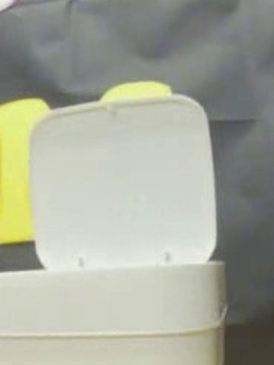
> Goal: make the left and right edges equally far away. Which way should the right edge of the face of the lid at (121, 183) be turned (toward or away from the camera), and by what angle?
turn it 17° away from the camera
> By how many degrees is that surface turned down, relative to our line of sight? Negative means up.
-8
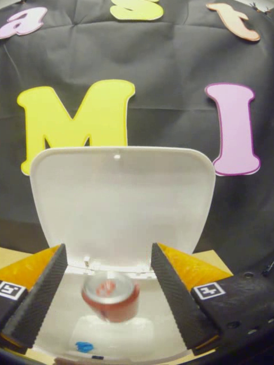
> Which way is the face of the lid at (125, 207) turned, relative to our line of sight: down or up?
down
